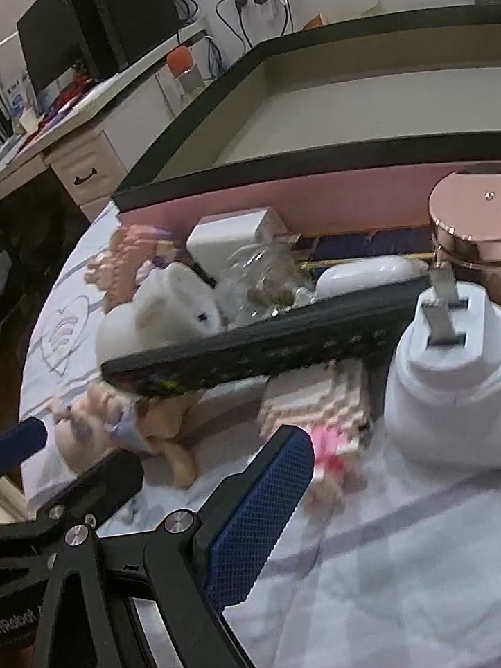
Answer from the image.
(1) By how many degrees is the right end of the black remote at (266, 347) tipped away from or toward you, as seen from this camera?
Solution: toward by 23°
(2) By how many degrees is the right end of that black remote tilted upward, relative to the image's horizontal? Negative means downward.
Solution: 14
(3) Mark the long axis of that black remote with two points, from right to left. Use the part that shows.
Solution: (434, 305) and (103, 389)
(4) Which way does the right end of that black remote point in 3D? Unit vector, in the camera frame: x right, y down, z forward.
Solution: x=0.91, y=-0.23, z=-0.35
